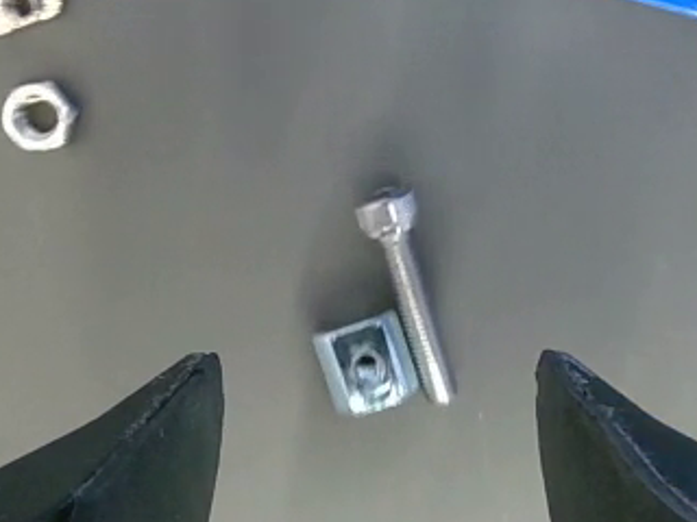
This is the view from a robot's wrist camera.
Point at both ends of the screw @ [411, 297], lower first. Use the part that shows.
[441, 405] and [382, 190]
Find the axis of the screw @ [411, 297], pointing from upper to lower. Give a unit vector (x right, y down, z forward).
(0.27, 0.93, 0.25)
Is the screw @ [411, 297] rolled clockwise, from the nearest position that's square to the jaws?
No.
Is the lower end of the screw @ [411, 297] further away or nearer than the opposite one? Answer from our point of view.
Further away.
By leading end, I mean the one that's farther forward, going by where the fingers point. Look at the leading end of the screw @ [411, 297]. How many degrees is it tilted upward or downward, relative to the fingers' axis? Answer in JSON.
{"direction": "up", "degrees": 56}
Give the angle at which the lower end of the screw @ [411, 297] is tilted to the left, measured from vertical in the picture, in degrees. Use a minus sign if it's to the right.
-16
